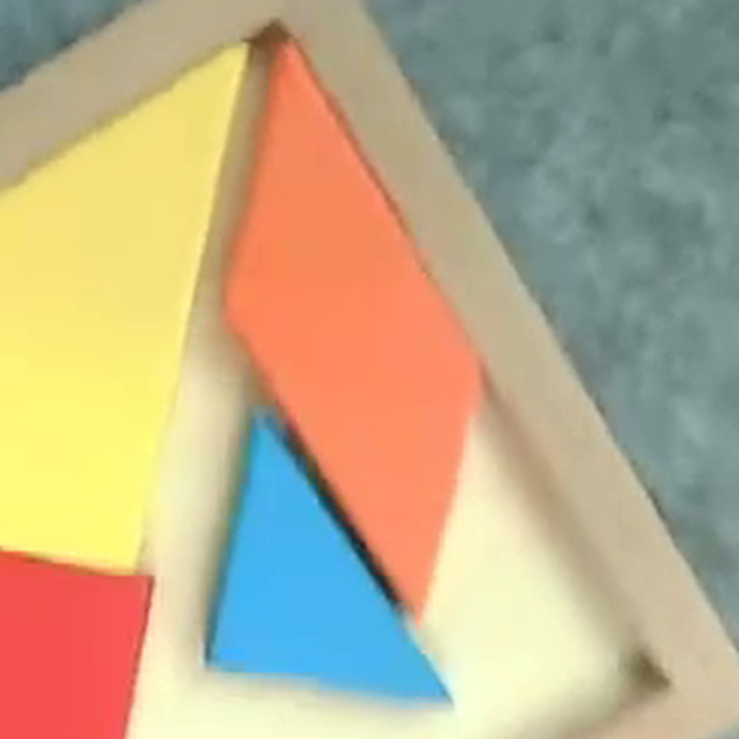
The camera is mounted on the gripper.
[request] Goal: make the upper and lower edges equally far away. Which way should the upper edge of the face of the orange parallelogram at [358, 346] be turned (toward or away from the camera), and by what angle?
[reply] Turn it toward the camera by 2 deg.
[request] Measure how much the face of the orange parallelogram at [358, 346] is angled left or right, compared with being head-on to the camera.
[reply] Right by 6 deg.
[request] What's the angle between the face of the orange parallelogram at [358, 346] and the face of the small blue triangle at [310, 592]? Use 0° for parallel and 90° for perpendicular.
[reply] 3 deg.
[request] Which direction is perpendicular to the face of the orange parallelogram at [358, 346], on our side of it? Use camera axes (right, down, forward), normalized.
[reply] x=0.12, y=-0.02, z=-0.99
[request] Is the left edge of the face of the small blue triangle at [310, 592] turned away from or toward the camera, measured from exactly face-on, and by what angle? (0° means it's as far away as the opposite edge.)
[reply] Toward the camera by 6 deg.
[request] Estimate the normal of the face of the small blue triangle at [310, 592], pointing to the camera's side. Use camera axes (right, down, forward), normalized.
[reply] x=0.14, y=0.04, z=-0.99
